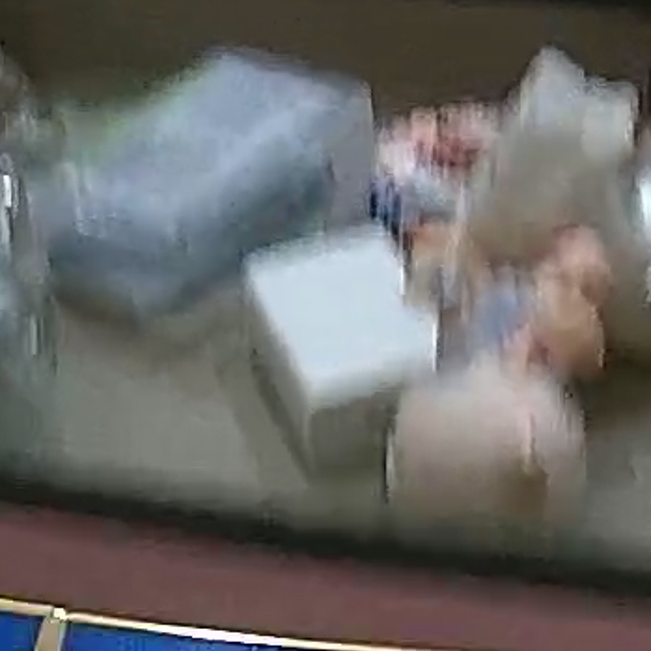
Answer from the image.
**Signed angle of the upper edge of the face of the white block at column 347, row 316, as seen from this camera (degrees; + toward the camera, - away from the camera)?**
-49

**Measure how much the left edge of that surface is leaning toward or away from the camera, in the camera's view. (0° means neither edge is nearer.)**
7 deg away

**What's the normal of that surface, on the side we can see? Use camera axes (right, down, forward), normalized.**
(-0.10, -0.74, -0.66)

